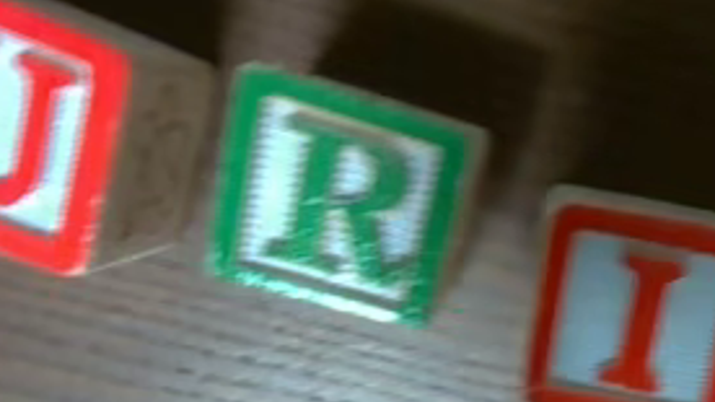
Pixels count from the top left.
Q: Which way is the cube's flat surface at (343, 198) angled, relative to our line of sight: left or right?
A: left
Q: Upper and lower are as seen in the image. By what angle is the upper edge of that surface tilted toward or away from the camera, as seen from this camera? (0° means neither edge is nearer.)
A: 4° toward
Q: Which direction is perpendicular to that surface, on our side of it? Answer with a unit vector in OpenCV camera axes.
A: x=-0.18, y=0.07, z=-0.98
